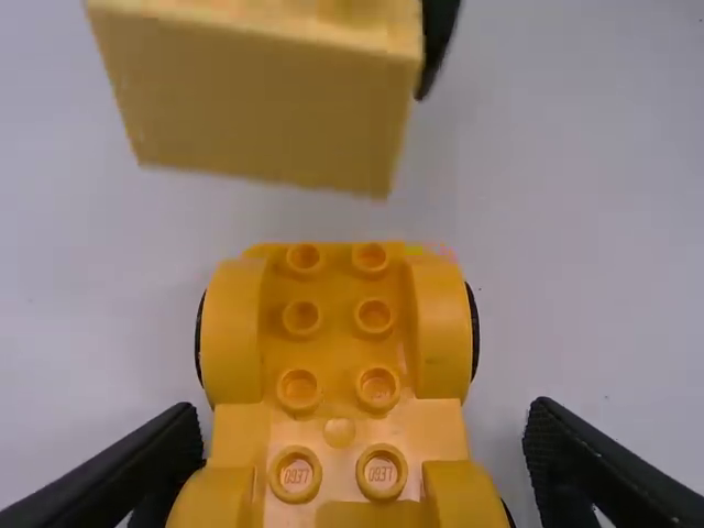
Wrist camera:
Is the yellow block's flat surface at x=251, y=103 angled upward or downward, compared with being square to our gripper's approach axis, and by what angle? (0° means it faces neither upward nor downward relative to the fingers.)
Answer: 16° down
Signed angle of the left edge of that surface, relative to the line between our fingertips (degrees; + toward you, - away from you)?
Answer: -2
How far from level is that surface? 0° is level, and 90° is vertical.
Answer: 76°
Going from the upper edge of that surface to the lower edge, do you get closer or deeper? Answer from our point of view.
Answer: deeper
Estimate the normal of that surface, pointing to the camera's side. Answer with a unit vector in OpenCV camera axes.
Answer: x=-0.04, y=0.66, z=-0.75
